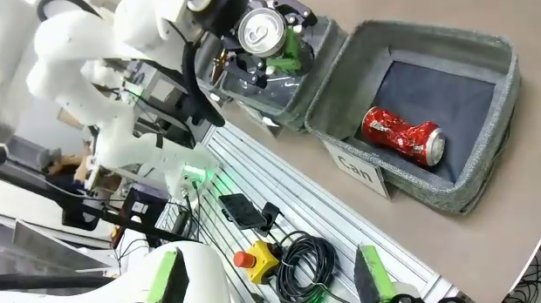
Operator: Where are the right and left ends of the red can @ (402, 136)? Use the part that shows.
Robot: (443, 153) and (361, 121)
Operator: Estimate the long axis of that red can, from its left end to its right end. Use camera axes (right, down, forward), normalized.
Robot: [0.54, 0.32, -0.78]
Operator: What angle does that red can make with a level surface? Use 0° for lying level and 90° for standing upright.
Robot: 1°
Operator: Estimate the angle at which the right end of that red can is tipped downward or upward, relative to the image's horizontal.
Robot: 21° down
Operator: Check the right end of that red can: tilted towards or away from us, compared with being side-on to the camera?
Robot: towards
